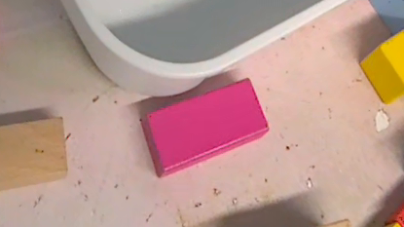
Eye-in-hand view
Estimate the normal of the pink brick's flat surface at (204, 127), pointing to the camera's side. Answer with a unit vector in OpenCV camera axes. [0.22, -0.25, -0.94]
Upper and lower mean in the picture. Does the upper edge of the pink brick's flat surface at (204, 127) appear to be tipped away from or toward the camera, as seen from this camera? Away
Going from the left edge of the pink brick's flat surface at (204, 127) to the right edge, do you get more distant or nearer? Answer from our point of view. More distant
